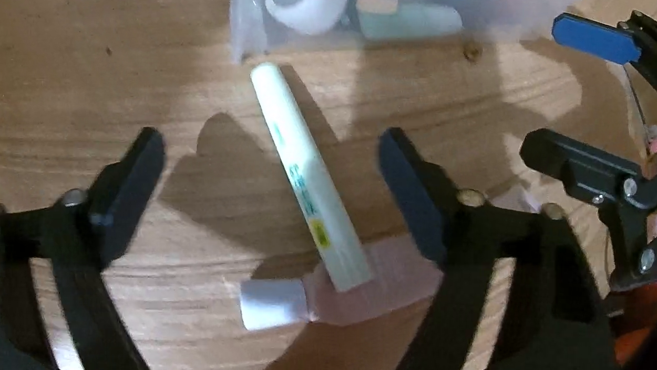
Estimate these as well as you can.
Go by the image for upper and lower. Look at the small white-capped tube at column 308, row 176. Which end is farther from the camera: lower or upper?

upper

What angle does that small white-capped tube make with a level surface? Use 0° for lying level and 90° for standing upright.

6 degrees

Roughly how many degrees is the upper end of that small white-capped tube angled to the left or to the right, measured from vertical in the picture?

left by 24 degrees

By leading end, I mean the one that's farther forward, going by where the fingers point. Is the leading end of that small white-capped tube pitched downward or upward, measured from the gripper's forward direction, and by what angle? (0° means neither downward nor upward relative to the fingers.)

up by 34 degrees

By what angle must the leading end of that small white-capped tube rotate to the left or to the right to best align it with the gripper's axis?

turn it right by 23 degrees

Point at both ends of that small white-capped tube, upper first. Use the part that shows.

column 260, row 64 and column 357, row 286

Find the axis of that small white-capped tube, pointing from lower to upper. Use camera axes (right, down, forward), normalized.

x=-0.41, y=-0.89, z=0.20

